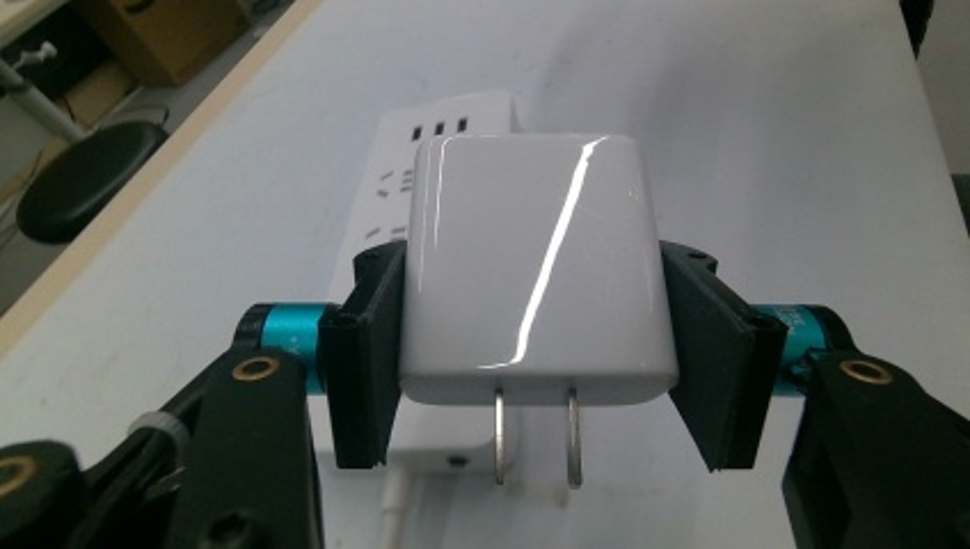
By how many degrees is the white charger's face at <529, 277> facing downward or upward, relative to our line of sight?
20° upward
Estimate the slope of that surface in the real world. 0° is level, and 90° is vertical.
20°
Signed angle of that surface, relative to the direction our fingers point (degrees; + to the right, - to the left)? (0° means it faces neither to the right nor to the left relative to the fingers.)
-4
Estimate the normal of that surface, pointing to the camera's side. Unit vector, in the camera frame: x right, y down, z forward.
x=-0.05, y=-0.36, z=-0.93
